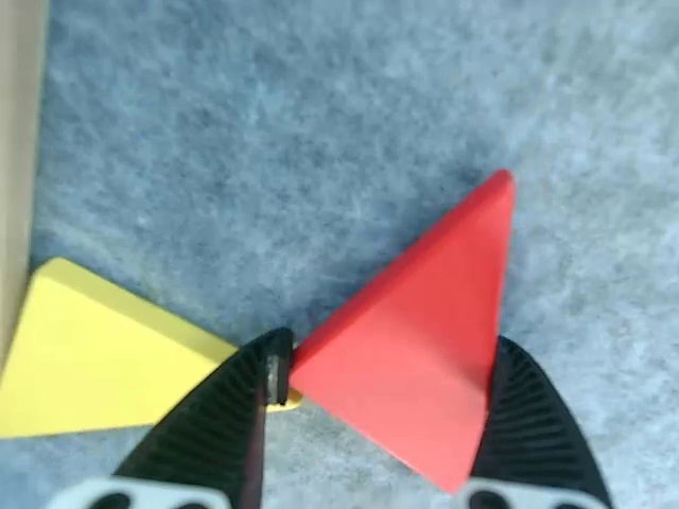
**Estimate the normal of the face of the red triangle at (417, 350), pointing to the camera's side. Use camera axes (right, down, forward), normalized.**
[-0.07, 0.47, -0.88]

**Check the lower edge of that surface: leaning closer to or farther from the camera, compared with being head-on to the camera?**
Farther

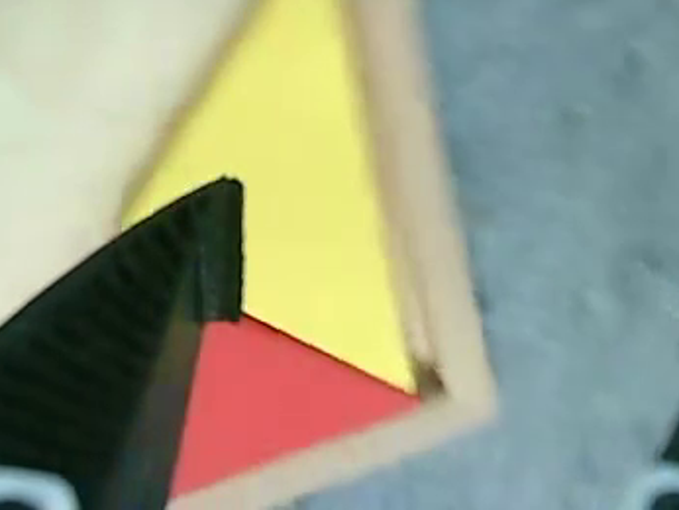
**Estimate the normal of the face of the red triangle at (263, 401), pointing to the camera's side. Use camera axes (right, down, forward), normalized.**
[0.29, 0.39, -0.87]

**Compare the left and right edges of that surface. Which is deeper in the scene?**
Right

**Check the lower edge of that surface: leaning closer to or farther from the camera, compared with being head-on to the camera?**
Farther

